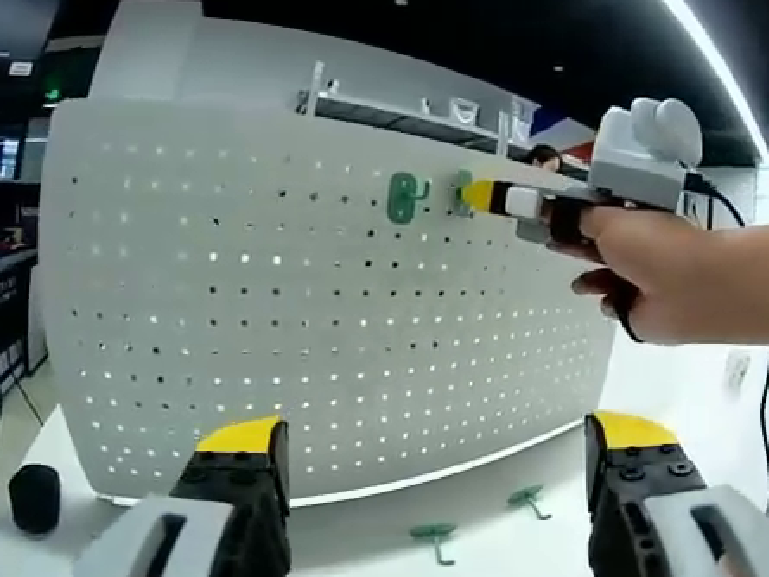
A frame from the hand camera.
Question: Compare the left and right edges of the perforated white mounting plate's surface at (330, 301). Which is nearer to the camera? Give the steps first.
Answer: Normal (right, down, forward): x=0.39, y=0.20, z=-0.90
Result: Left.

